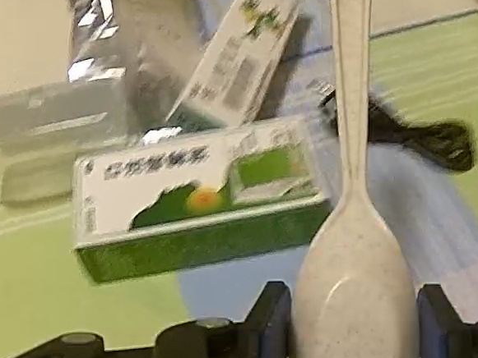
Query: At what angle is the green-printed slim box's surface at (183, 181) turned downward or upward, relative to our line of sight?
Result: 39° upward
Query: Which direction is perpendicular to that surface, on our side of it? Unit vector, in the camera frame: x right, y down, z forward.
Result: [-0.10, -0.62, -0.77]
